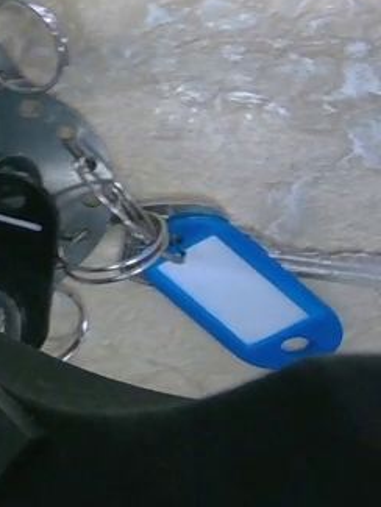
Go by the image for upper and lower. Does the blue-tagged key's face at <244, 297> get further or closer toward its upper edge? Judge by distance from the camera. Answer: Closer
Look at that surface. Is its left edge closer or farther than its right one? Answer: Closer
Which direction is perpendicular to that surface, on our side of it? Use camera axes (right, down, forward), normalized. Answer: (0.19, 0.54, -0.82)
